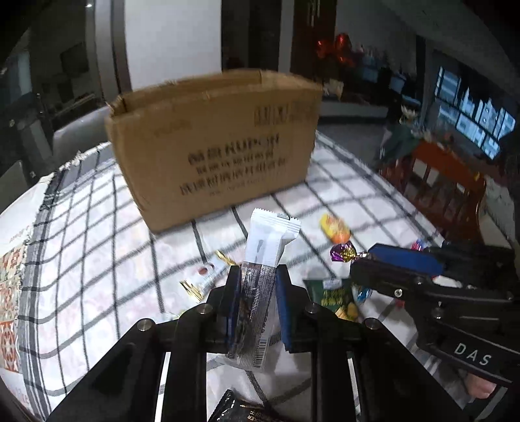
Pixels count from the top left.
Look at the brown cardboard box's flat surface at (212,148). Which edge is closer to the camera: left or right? left
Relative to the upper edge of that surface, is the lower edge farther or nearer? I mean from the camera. farther
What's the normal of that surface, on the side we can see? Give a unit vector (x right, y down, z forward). (0.48, 0.67, -0.57)
